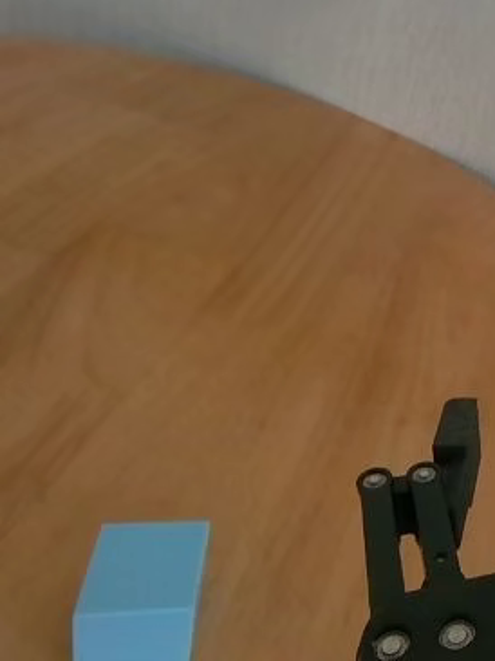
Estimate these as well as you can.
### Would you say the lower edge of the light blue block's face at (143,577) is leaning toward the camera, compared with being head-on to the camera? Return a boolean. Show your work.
Normal (right, down, forward): [0.06, -0.77, -0.64]
Result: True

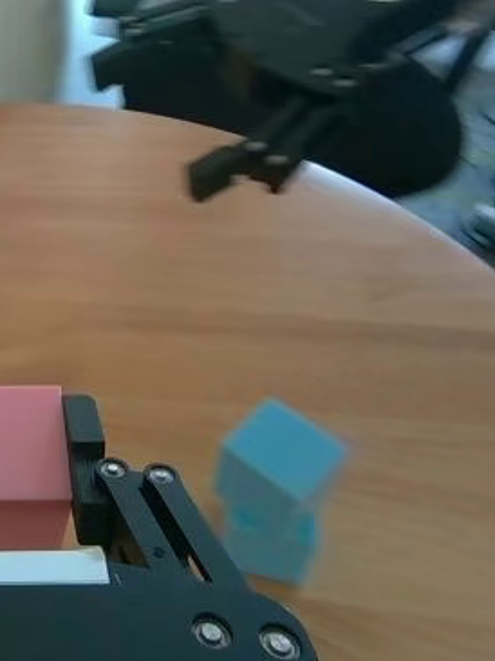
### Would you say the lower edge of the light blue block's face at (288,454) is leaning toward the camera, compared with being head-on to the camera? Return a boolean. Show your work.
Normal (right, down, forward): [0.16, -0.68, -0.71]
Result: True

